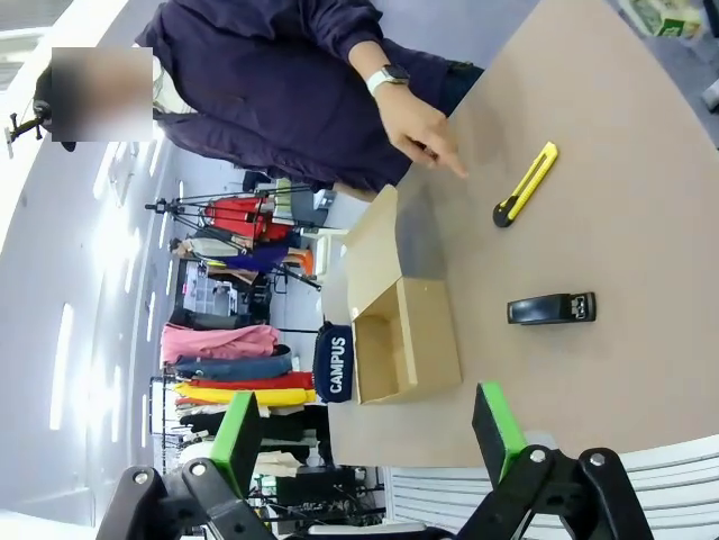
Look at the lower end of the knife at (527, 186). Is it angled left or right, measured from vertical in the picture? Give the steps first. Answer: Ends: lower (497, 226); upper (556, 145)
Result: left
